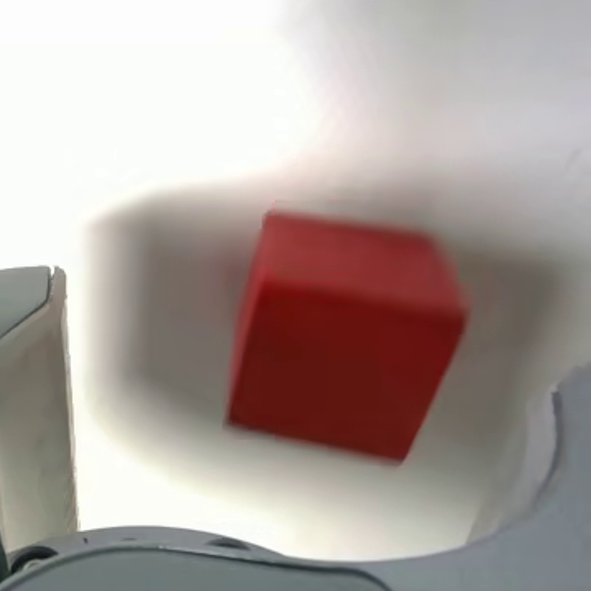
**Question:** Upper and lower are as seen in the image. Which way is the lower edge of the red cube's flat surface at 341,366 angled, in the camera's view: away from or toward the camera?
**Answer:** away

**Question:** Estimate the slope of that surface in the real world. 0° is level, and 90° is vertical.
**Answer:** 1°

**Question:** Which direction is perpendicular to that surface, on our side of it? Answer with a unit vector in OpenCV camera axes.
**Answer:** [0.04, 0.44, -0.90]

